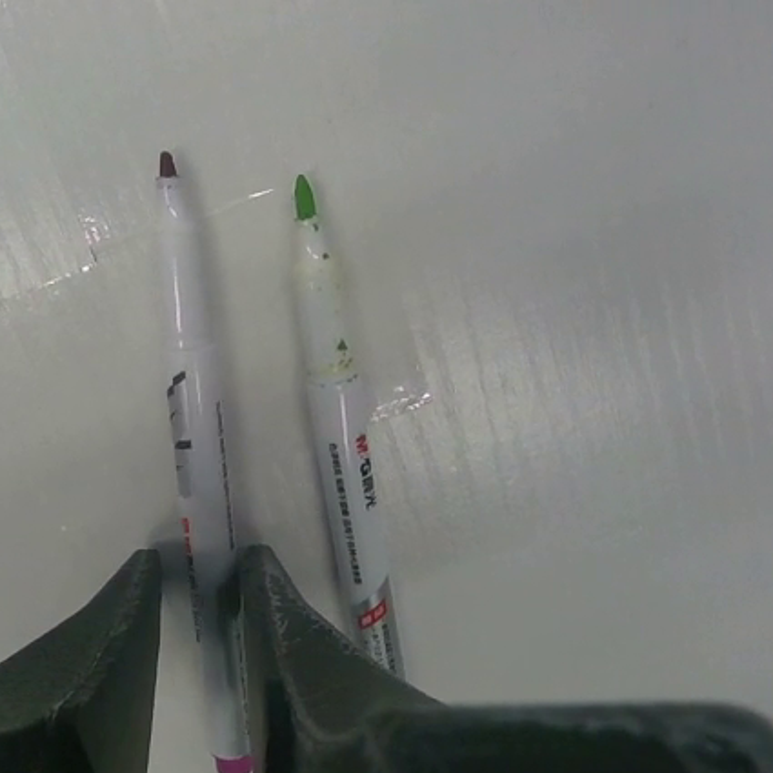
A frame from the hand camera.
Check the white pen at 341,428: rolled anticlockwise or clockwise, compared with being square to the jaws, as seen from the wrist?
anticlockwise
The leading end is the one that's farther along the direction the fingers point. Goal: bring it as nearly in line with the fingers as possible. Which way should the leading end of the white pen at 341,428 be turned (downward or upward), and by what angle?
turn it down by 60°
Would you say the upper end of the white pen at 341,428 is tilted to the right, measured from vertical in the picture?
nope
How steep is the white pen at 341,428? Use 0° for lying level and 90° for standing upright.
2°
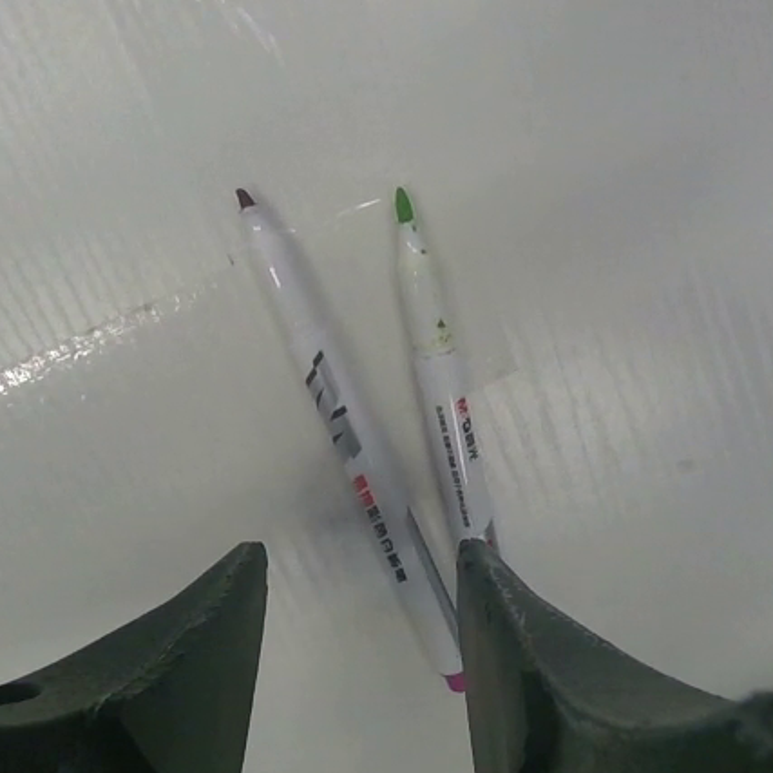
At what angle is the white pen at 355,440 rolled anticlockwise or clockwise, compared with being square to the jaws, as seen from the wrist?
anticlockwise by 26°
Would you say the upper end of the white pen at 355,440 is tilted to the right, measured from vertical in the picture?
nope
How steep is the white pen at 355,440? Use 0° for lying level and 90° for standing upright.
2°
